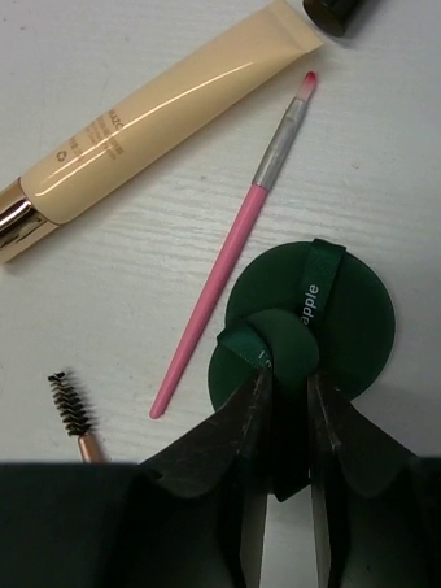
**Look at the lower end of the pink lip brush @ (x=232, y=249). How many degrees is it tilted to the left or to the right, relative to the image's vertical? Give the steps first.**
Ends: lower (x=153, y=419); upper (x=314, y=73)
Result: to the left by 25°

